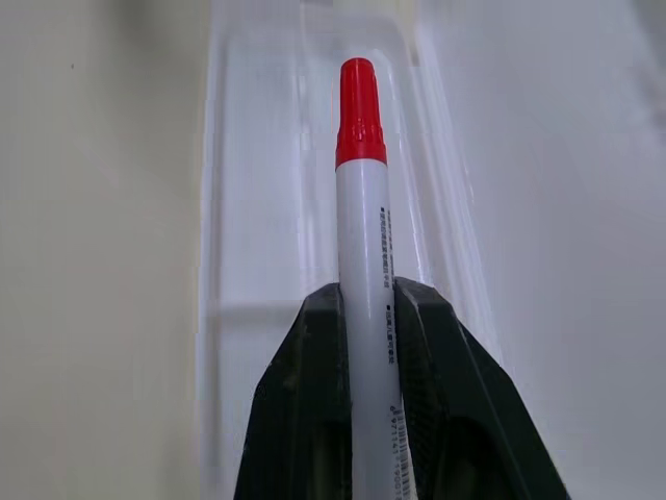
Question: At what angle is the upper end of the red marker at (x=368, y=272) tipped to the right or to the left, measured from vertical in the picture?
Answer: 3° to the left.

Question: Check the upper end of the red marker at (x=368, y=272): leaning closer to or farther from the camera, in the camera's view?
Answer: Farther from the camera.

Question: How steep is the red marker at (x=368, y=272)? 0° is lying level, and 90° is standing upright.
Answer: 1°.

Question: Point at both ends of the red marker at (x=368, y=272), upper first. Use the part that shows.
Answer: (x=355, y=58) and (x=382, y=499)

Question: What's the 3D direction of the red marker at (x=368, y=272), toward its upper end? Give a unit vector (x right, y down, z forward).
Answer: [-0.03, -0.94, 0.33]

